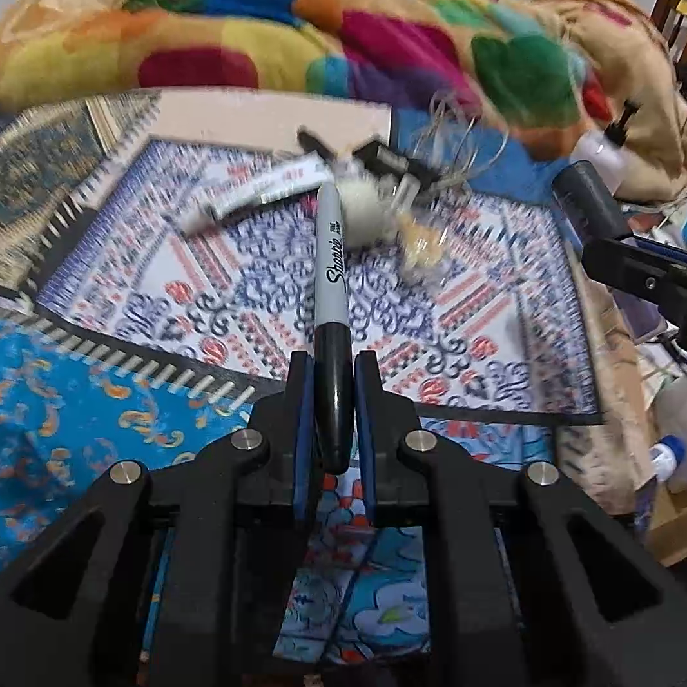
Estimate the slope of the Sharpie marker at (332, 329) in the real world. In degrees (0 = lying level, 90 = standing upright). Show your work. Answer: Ends: lower (336, 474); upper (328, 183)
Axis, upper to lower (right, down, forward): x=0.04, y=0.81, z=-0.58
Up: x=0.12, y=-0.46, z=-0.88
Result: 8 degrees
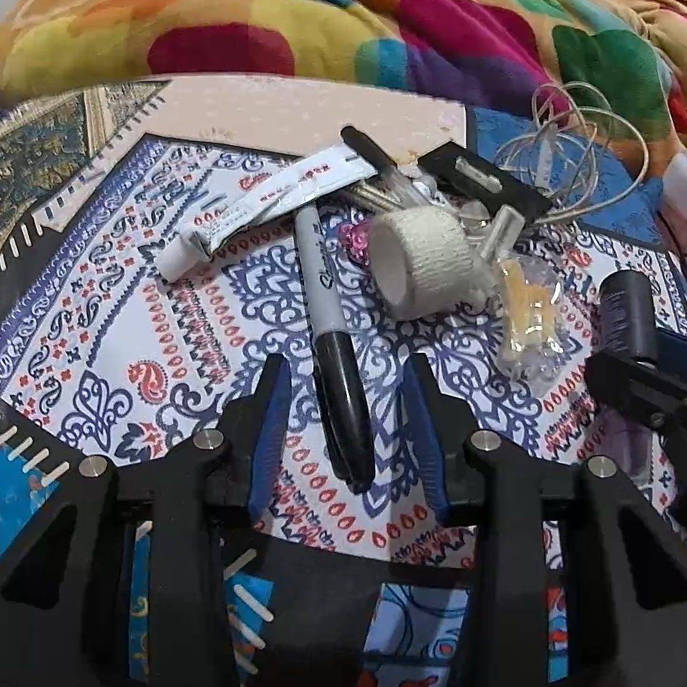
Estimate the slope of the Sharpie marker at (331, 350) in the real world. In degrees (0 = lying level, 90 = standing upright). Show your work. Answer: Ends: upper (304, 204); lower (360, 493)
Axis, lower to upper (right, down, forward): x=-0.19, y=-0.90, z=0.40
Up: x=0.06, y=-0.46, z=-0.89
Result: 2 degrees
